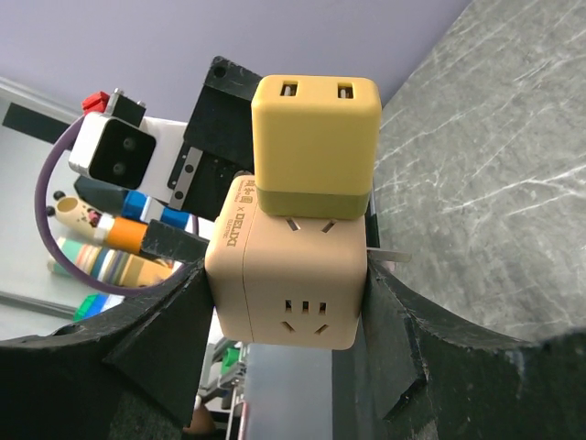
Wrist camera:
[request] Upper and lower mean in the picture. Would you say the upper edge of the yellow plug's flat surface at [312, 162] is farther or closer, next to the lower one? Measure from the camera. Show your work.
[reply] Normal (right, down, forward): (-0.08, 0.68, -0.73)
Result: Closer
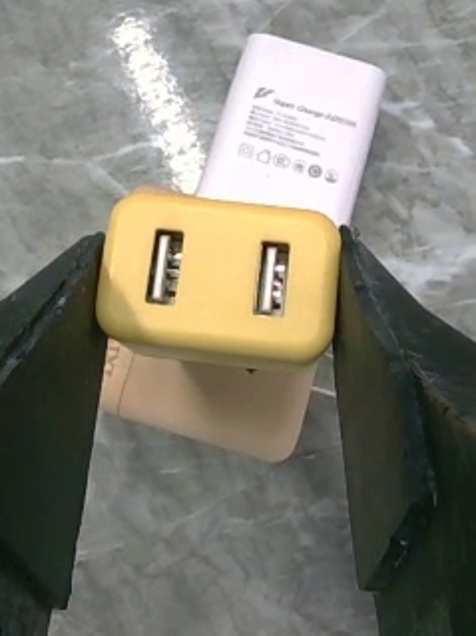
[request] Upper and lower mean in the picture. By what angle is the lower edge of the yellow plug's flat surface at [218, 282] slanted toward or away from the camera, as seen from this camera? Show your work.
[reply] Normal (right, down, forward): (-0.03, -0.10, -0.99)
Result: 8 degrees toward
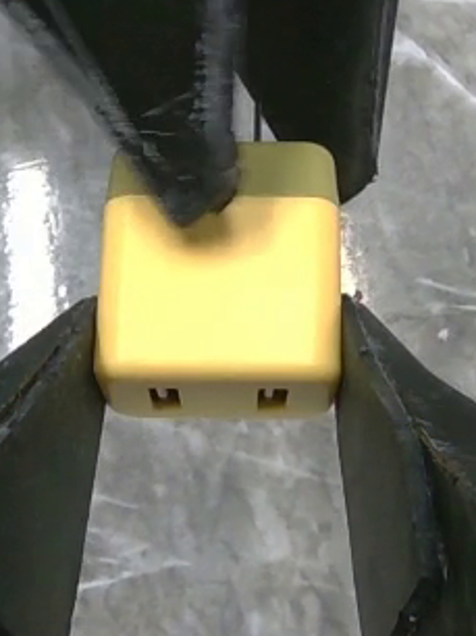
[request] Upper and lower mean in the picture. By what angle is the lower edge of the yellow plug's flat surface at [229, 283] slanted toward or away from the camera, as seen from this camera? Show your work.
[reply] Normal (right, down, forward): (-0.02, -0.35, -0.94)
Result: 23 degrees toward
